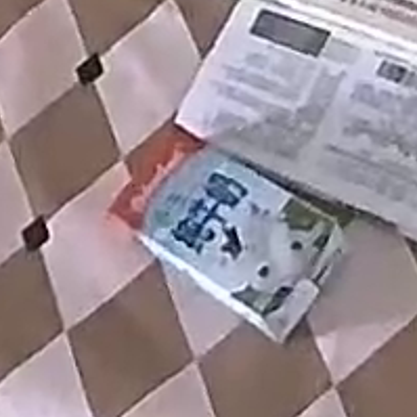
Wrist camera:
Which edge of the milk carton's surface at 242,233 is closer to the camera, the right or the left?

Right.

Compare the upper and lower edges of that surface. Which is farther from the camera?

Upper.

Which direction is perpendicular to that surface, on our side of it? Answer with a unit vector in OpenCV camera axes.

[-0.28, -0.34, -0.90]

